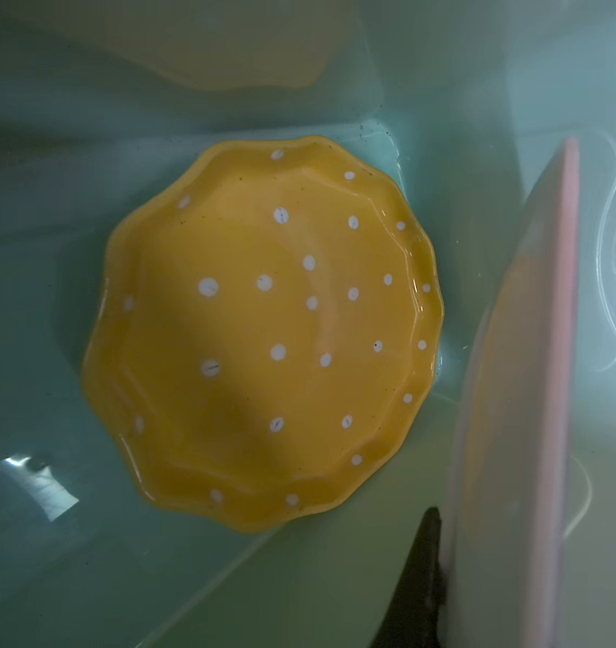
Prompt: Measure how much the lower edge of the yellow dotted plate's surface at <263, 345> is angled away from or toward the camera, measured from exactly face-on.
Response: 10° away

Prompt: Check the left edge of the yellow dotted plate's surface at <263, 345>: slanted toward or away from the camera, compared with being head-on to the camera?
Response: toward

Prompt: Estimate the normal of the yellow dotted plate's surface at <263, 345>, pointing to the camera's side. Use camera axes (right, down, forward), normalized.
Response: [0.48, 0.12, -0.87]

